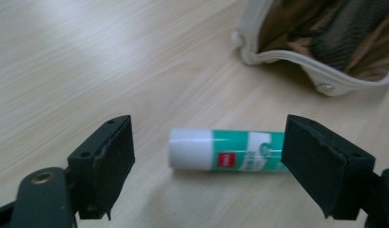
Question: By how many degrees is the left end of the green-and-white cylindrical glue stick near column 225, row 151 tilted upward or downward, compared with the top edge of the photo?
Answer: 2° up

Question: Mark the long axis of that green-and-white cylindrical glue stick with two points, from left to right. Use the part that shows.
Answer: column 169, row 149 and column 287, row 153

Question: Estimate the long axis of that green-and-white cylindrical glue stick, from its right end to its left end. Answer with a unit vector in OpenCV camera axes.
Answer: [-1.00, -0.04, -0.04]

